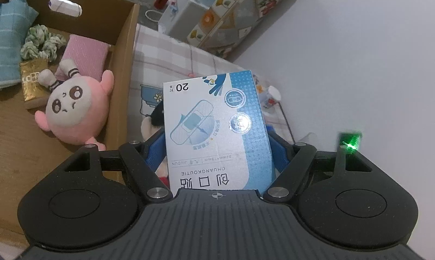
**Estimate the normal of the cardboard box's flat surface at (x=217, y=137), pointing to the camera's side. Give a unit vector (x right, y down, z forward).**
[-0.05, -0.21, -0.98]

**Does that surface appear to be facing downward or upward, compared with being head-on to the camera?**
Upward

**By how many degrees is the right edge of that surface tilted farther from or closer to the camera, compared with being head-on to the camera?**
Closer to the camera by 3°

